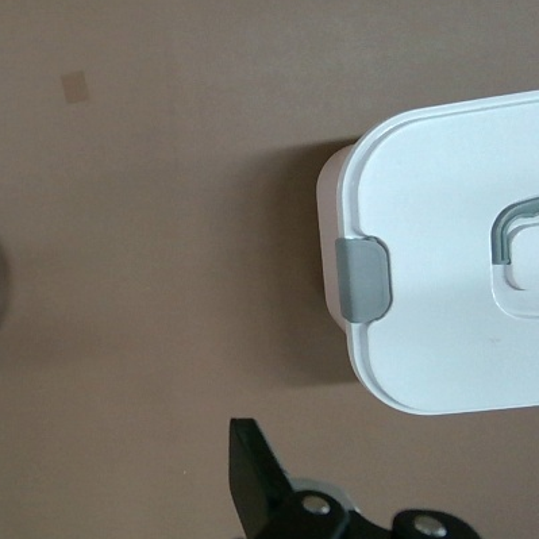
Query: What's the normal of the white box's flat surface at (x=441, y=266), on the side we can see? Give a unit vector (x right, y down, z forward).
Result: [0.23, 0.20, -0.95]
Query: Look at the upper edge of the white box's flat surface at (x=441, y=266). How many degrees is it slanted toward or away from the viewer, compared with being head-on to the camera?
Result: Toward by 12°.
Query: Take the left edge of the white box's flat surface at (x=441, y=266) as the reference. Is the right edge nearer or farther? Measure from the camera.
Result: Farther.
